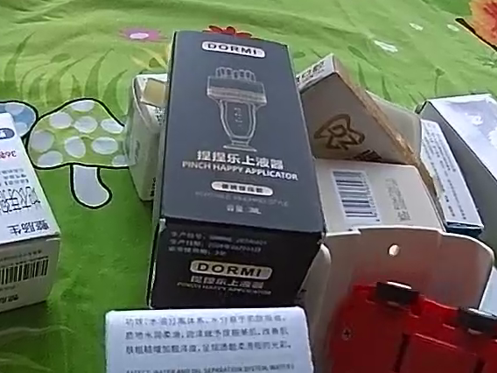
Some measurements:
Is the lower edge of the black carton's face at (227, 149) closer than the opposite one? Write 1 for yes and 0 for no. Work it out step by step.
Normal (right, down, forward): (0.22, -0.67, -0.71)
Result: 1
